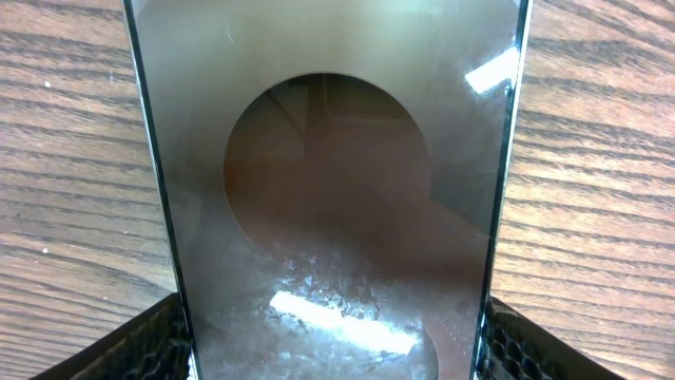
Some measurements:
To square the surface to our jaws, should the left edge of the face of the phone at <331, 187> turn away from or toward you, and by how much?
Turn it toward me by 2 degrees.
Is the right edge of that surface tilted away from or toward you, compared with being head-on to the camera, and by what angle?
Toward by 4 degrees.
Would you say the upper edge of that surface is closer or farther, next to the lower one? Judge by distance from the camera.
Closer.
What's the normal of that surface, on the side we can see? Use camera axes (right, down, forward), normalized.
[-0.05, 0.32, -0.94]
